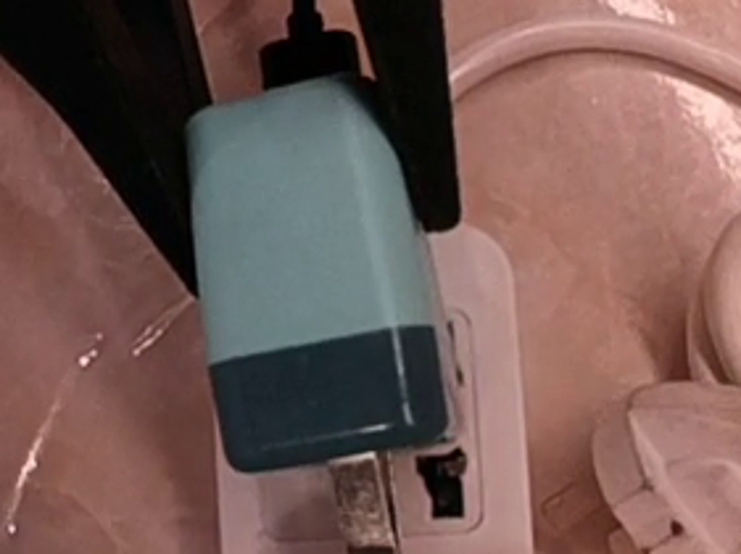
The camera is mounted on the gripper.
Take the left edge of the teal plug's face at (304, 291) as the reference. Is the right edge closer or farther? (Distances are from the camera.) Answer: Closer
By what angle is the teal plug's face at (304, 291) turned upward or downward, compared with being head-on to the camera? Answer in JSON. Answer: {"direction": "up", "degrees": 10}
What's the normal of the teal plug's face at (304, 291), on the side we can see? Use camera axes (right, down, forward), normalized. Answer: x=-0.16, y=-0.18, z=-0.97
